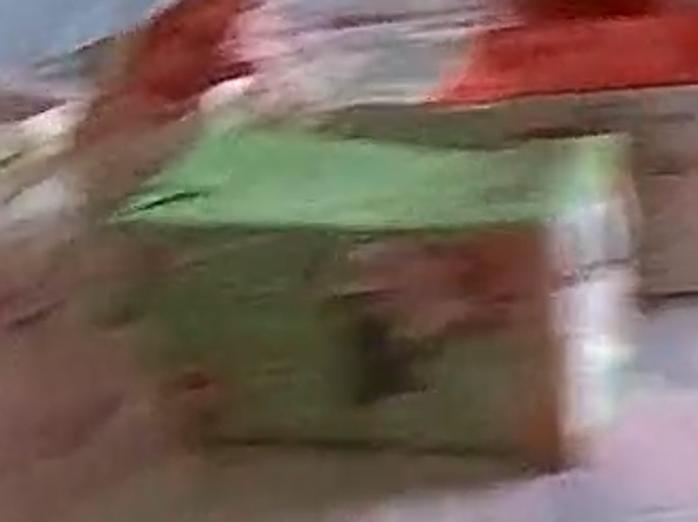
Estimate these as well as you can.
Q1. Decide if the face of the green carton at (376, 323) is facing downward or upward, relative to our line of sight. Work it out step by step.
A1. Normal (right, down, forward): x=-0.42, y=0.50, z=-0.76
Result: Down

